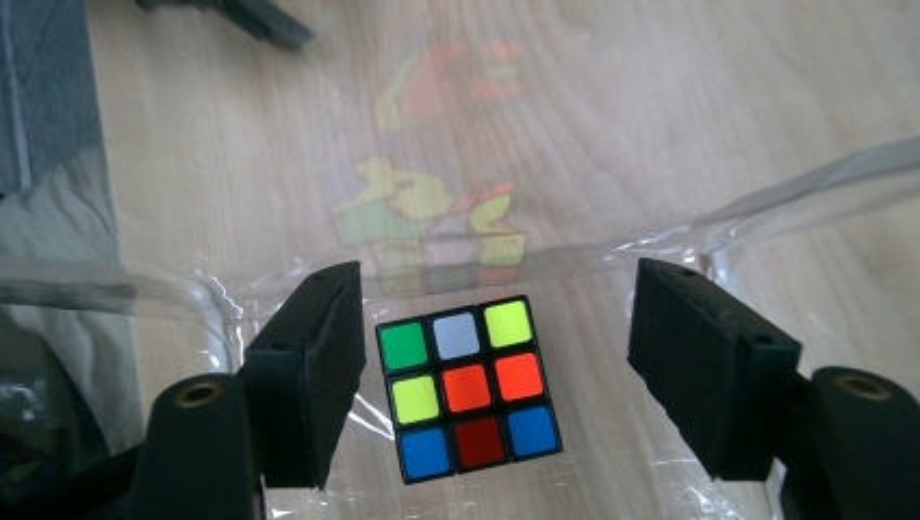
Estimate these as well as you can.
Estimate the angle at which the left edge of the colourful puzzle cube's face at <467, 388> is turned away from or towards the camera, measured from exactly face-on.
0 degrees
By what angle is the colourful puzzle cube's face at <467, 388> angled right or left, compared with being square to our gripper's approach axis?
2 degrees left
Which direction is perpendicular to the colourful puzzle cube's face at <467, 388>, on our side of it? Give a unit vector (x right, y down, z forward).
(-0.02, -0.14, -0.99)
